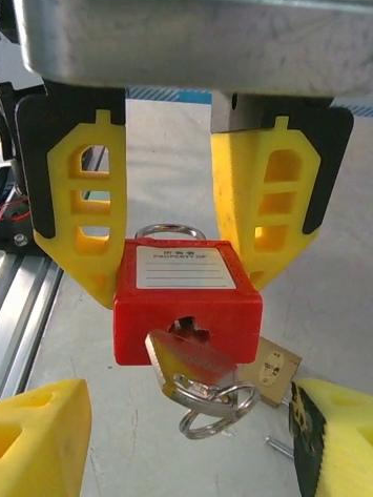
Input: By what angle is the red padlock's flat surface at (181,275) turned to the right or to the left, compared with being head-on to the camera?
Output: 5 degrees right
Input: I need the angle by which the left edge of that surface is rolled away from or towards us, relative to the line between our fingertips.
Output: 3 degrees towards
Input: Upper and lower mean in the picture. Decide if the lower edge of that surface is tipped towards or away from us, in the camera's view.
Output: Towards
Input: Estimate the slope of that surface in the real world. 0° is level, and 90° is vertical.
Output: 24 degrees
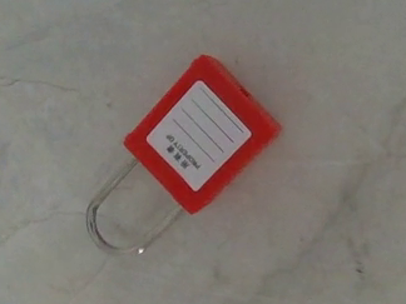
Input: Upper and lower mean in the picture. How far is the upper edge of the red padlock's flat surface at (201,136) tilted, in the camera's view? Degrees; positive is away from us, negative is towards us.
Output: -4
